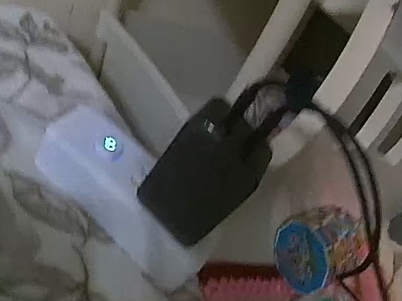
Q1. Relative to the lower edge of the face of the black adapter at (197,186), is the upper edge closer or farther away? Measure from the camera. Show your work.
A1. Normal (right, down, forward): (-0.36, 0.40, -0.84)
Result: closer

